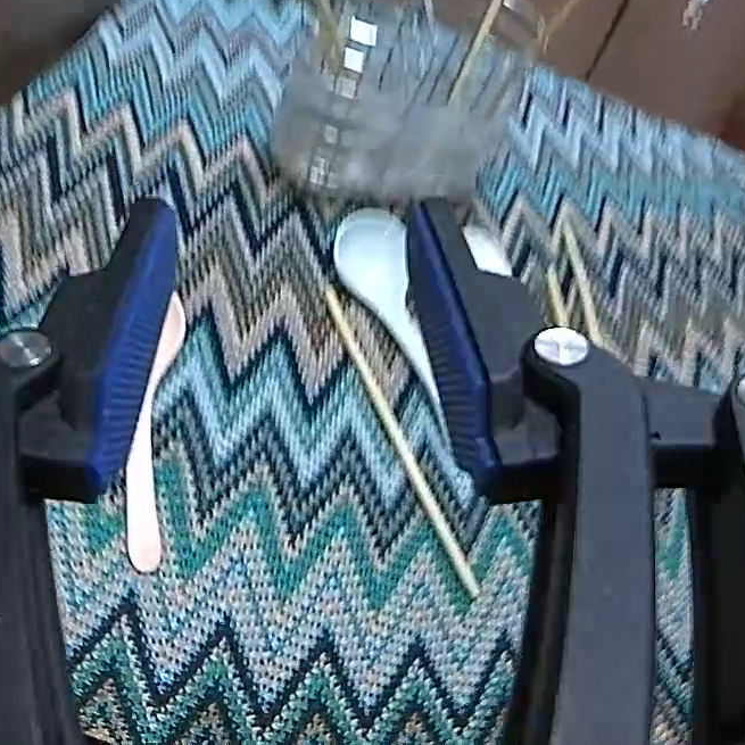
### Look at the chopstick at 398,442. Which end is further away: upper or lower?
The upper end.

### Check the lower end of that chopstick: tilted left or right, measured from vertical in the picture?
Right.

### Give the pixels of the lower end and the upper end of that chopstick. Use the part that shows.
477,596 and 322,283

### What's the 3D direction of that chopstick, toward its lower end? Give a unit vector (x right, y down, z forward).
[0.40, 0.85, -0.33]

